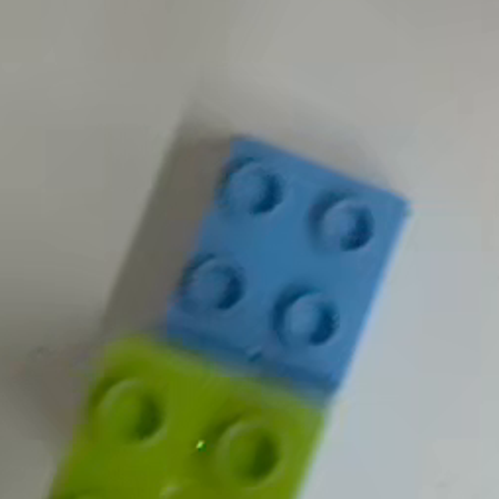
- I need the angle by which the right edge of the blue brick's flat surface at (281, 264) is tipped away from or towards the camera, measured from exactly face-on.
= towards by 3 degrees
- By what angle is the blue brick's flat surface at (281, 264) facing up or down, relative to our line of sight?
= down by 1 degree
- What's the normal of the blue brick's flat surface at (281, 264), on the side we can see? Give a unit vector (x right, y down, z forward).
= [-0.08, 0.00, -1.00]
